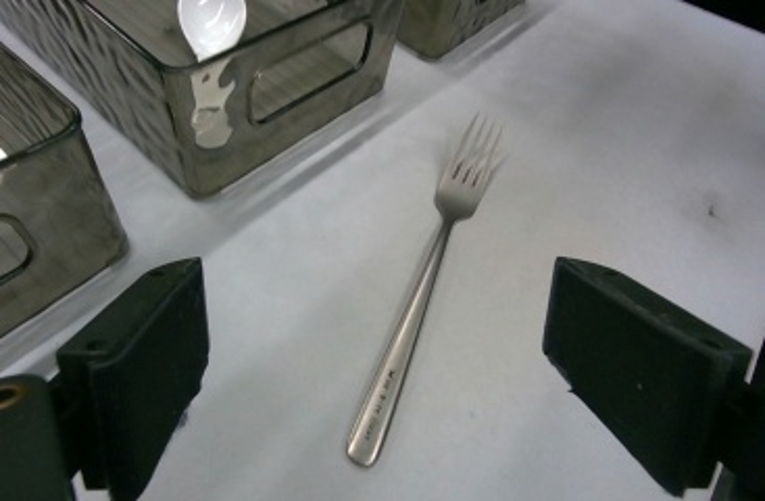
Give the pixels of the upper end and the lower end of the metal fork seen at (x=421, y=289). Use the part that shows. (x=485, y=115) and (x=356, y=464)
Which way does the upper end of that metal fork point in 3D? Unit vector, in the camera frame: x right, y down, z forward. x=0.34, y=-0.74, z=0.58
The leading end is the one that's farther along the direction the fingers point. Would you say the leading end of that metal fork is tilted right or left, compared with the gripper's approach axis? Right
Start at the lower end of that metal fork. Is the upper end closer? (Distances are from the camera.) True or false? False
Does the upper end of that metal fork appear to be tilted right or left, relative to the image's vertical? Right
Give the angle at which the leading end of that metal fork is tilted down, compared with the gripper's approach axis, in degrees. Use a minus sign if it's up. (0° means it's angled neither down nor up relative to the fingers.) -35
